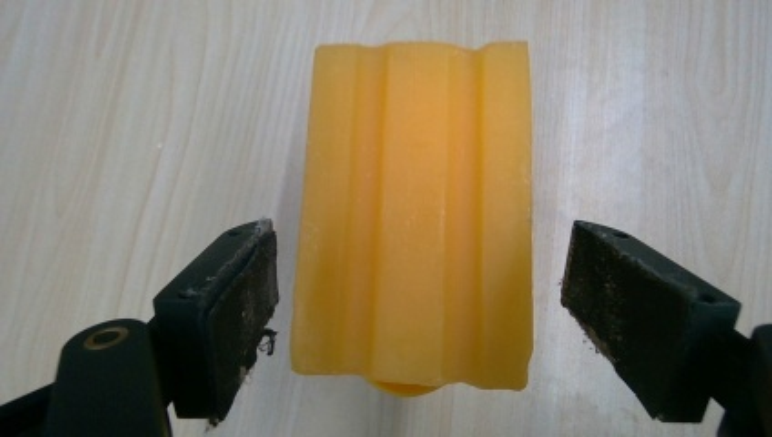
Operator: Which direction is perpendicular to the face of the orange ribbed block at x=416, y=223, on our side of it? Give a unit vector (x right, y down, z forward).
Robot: x=-0.10, y=-0.13, z=-0.99
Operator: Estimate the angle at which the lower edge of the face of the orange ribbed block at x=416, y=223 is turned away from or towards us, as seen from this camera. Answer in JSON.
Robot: {"direction": "towards", "degrees": 7}
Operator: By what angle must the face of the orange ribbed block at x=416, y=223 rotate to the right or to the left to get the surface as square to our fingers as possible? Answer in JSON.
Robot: {"turn": "right", "degrees": 6}
